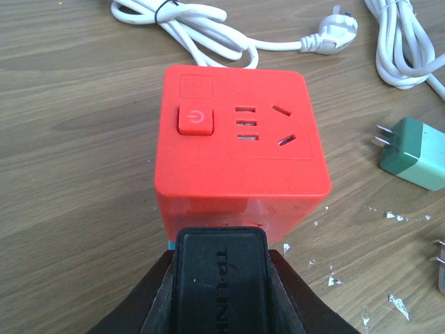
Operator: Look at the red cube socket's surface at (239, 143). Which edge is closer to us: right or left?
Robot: Left.
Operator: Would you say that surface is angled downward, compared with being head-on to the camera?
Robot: No.
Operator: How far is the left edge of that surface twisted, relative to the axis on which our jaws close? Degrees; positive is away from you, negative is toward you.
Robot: -5
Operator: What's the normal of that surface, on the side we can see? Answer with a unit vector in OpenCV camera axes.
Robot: (0.08, -0.45, -0.89)
